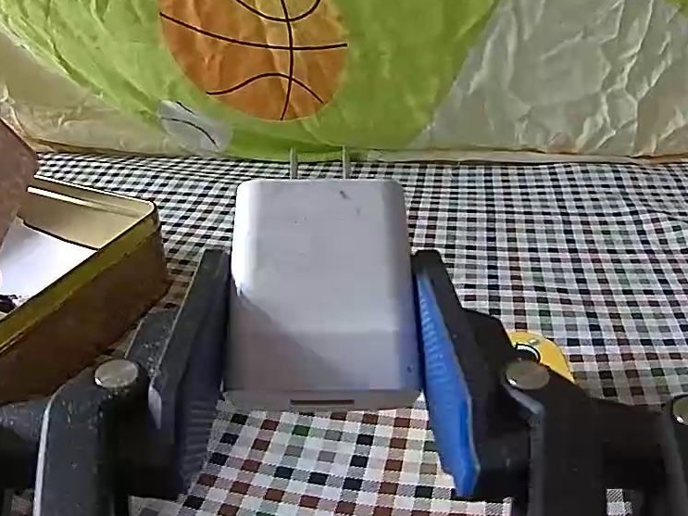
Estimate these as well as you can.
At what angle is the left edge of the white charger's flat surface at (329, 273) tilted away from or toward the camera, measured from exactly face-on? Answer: 0 degrees
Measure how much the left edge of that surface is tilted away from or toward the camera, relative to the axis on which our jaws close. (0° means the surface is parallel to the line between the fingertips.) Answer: 1 degree away from the camera
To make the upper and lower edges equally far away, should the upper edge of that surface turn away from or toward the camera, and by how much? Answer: turn it 24 degrees toward the camera
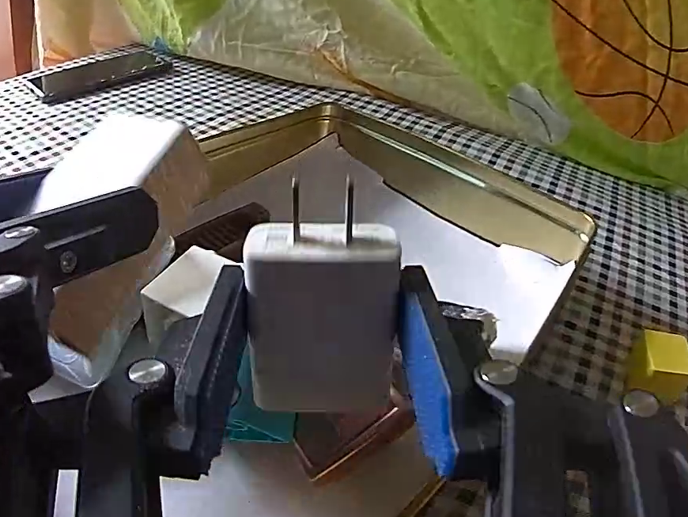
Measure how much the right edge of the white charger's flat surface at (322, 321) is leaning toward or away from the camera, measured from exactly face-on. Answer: 1 degree away from the camera
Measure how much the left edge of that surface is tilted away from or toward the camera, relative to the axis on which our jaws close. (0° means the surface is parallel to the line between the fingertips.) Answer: 0 degrees
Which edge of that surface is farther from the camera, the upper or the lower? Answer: the lower edge
